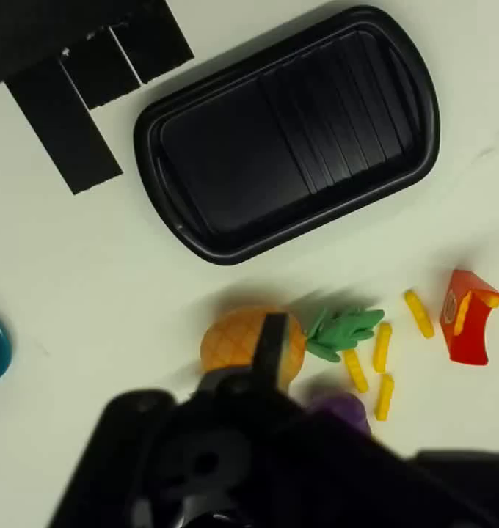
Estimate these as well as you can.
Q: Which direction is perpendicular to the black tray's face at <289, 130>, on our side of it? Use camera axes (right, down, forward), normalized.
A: [-0.05, 0.36, -0.93]
